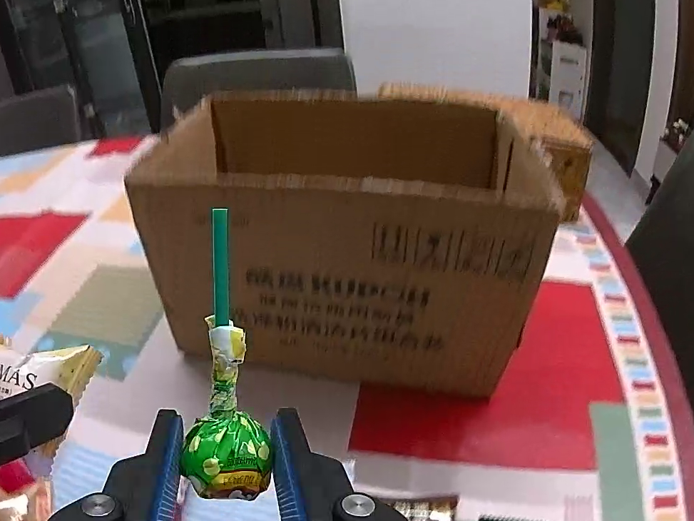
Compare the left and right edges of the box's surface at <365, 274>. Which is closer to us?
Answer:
The right edge.
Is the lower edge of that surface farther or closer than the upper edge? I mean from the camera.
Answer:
Farther.
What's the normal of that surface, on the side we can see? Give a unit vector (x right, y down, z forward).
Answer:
[-0.14, 0.62, -0.77]
